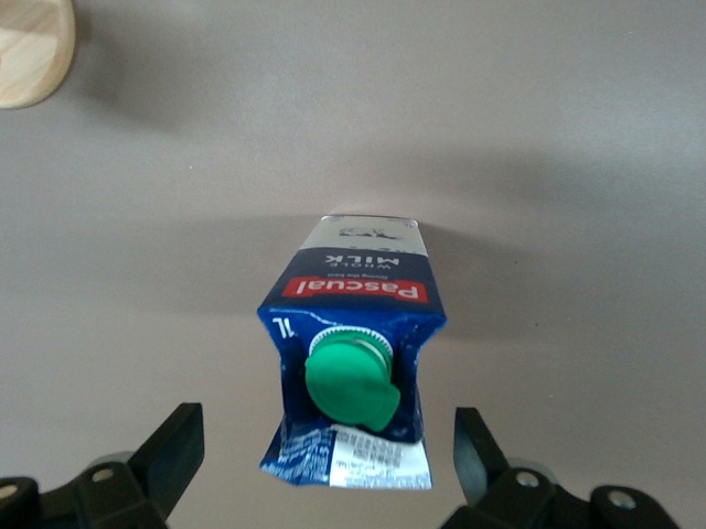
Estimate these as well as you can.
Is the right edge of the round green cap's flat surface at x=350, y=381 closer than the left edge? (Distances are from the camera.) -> yep
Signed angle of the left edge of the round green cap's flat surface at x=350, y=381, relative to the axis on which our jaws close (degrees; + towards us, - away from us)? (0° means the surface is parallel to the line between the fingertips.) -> -8
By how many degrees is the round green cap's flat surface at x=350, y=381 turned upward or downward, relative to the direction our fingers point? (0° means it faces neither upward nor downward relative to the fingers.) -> 6 degrees down
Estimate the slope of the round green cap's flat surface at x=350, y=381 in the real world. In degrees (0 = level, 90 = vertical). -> 8 degrees
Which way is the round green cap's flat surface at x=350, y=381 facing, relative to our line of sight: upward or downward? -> down
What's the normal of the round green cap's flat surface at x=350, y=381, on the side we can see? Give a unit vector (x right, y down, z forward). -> x=-0.15, y=0.18, z=-0.97
